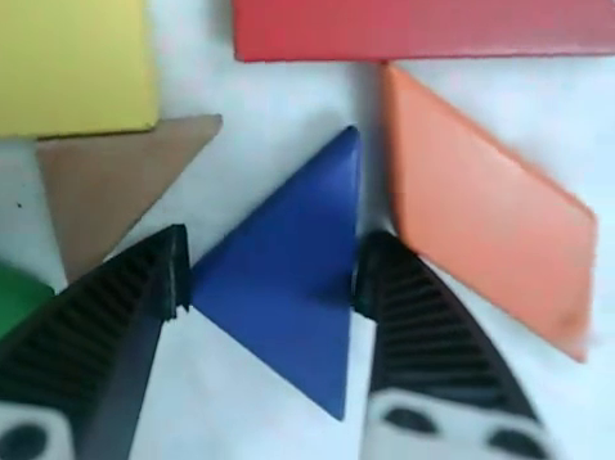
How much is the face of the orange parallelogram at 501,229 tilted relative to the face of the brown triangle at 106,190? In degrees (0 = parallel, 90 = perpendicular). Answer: 6 degrees.
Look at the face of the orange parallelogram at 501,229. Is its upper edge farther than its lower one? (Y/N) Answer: N
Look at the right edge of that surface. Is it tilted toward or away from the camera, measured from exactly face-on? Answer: Away.
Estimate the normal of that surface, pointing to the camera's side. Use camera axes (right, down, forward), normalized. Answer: [0.12, 0.46, -0.88]
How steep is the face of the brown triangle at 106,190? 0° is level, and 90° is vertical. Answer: 4 degrees.
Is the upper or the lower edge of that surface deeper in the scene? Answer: Lower.
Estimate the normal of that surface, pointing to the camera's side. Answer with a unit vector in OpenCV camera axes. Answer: [0.15, 0.55, -0.82]
